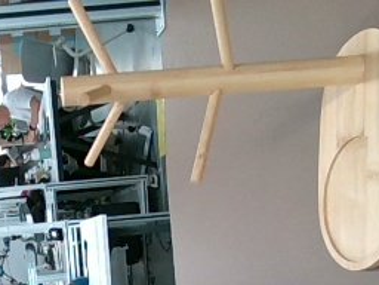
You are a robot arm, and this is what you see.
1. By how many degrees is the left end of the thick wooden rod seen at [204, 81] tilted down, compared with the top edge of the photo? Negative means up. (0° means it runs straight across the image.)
4
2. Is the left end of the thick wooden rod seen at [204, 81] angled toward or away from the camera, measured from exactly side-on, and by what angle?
Toward the camera by 21 degrees
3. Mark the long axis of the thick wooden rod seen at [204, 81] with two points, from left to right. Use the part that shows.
[61, 90] and [364, 71]
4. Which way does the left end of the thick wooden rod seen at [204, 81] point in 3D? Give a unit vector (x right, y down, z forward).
x=-0.95, y=0.03, z=-0.32
